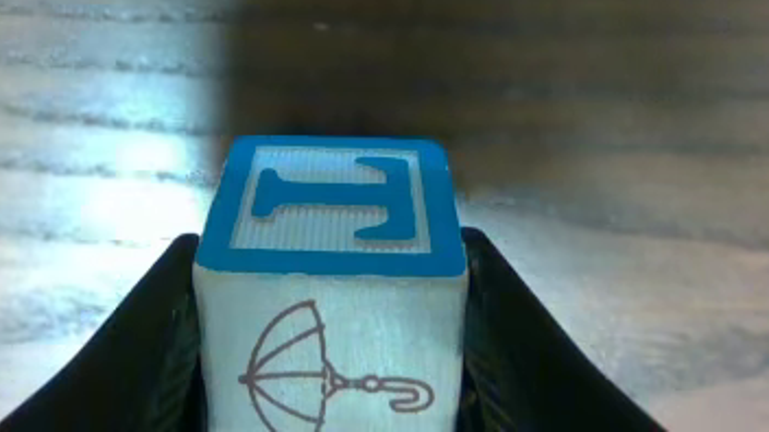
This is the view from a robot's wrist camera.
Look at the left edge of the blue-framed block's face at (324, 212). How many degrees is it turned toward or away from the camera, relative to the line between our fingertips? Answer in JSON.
{"direction": "none", "degrees": 0}
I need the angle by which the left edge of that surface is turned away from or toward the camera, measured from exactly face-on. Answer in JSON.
{"direction": "toward", "degrees": 1}
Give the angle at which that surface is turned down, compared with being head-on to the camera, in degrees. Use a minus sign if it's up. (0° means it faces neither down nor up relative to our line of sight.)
-53
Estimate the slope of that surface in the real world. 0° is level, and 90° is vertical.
78 degrees.
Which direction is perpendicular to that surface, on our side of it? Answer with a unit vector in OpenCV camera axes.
(0.05, -0.79, -0.61)
